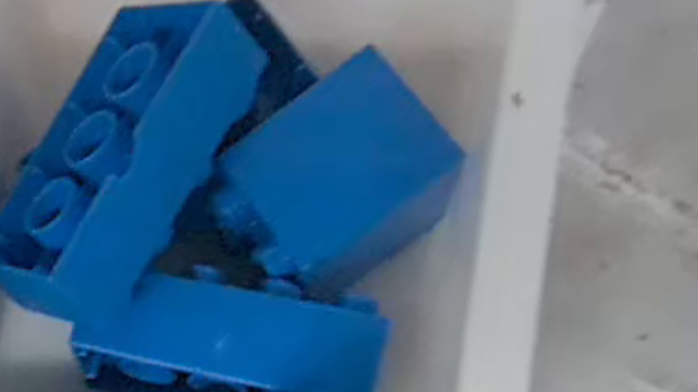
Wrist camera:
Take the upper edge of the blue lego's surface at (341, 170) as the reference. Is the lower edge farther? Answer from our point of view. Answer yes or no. No.
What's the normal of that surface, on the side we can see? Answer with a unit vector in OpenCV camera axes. (0.07, -0.37, -0.93)
